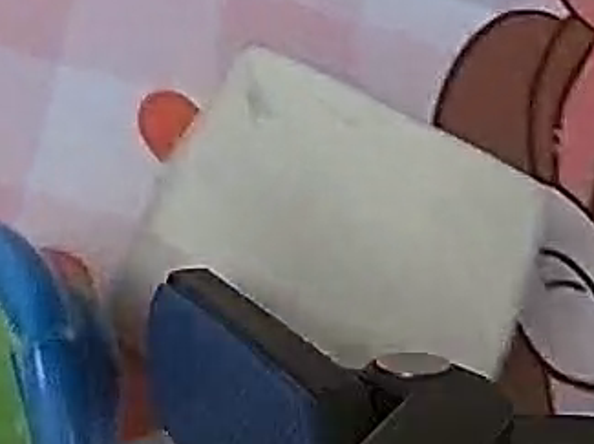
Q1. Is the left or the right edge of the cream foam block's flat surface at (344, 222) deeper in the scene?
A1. the right edge

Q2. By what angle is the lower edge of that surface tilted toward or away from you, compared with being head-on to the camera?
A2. toward me by 32 deg

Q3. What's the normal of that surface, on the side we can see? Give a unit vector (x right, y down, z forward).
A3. [0.30, -0.50, -0.81]

